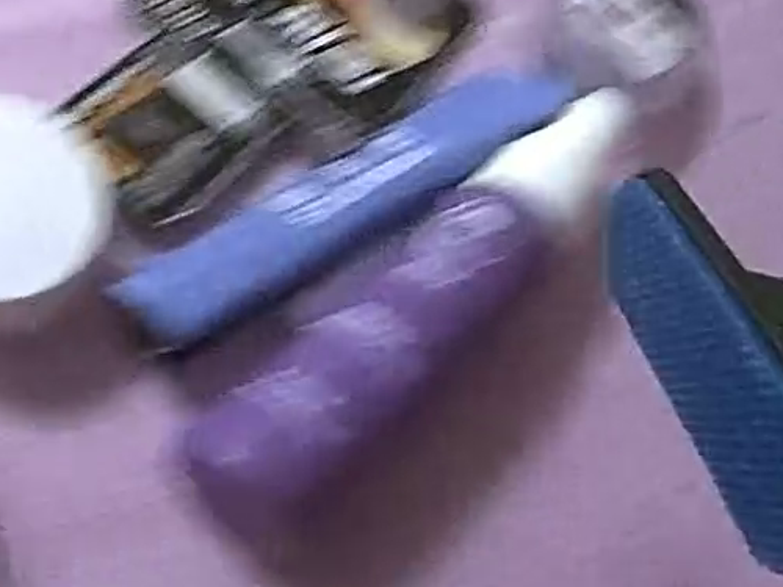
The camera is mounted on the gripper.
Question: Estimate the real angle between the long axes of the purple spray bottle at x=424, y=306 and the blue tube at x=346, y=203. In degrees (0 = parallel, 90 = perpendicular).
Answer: 7 degrees

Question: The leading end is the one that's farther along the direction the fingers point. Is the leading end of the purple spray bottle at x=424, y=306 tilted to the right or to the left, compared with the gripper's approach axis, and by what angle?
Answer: right by 46 degrees

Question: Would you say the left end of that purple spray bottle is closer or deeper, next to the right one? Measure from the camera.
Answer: closer

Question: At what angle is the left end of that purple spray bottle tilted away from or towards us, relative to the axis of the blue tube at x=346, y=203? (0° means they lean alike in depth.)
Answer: towards by 3 degrees

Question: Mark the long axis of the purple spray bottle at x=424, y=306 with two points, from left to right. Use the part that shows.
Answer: x=206, y=500 and x=624, y=93

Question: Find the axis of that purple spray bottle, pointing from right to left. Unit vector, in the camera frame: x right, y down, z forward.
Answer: x=-0.60, y=0.57, z=-0.57

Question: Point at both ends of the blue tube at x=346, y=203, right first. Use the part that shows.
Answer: x=557, y=64 and x=128, y=330

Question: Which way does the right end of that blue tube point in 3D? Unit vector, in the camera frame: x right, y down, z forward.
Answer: x=0.69, y=-0.50, z=0.52

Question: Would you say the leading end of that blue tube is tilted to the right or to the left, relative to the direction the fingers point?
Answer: right

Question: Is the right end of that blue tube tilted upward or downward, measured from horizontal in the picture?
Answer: up

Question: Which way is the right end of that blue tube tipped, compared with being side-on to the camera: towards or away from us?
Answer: away

